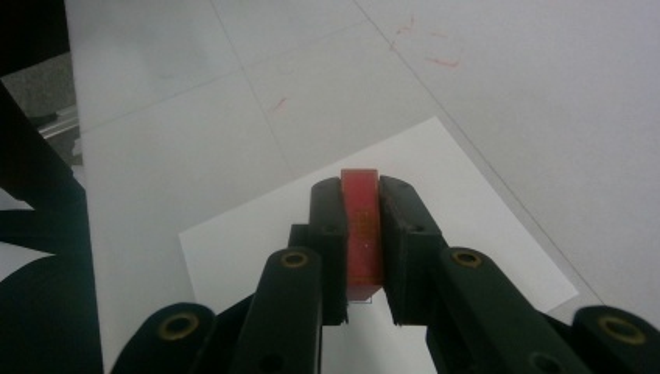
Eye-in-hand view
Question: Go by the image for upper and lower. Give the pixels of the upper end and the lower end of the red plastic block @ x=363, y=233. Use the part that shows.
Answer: x=359, y=169 and x=367, y=299

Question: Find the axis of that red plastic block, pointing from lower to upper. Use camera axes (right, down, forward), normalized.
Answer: (-0.01, -0.87, 0.49)

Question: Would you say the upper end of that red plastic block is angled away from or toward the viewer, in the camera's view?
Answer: Away from the viewer

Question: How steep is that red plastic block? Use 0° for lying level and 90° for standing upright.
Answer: 2°

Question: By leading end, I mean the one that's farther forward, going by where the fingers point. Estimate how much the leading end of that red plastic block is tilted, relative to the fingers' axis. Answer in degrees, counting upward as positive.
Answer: 43

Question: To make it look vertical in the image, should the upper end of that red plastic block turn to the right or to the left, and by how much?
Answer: Turn it 4° to the right

